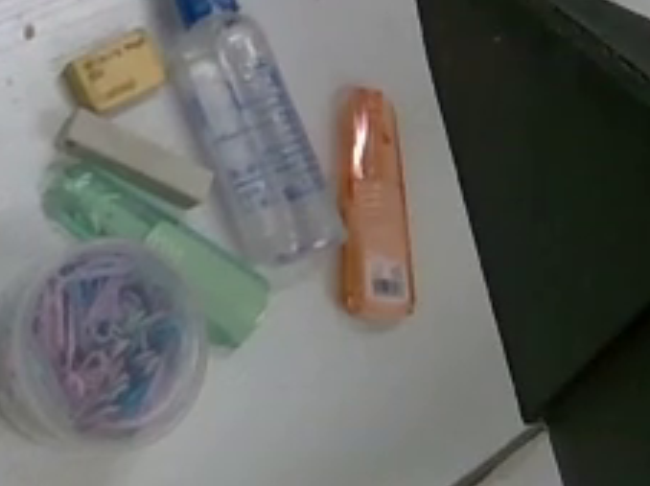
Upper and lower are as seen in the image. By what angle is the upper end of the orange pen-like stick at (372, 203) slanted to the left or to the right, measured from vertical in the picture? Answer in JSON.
{"direction": "left", "degrees": 3}
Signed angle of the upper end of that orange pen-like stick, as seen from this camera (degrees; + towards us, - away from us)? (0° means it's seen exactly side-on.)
-14
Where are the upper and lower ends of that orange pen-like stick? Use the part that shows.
(366, 87) and (378, 326)
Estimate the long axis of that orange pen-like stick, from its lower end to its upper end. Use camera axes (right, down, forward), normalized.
x=0.00, y=-0.98, z=0.20
